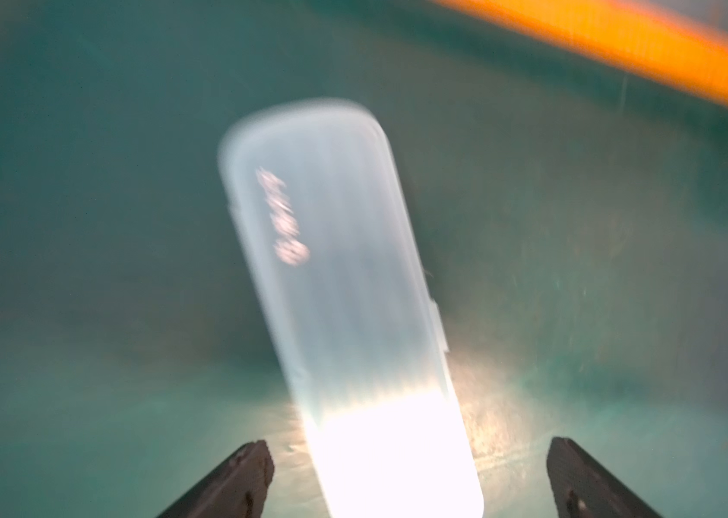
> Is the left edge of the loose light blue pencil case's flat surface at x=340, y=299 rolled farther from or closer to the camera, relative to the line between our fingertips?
closer to the camera
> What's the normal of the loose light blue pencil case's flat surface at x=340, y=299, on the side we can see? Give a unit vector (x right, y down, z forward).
[0.03, -0.01, -1.00]
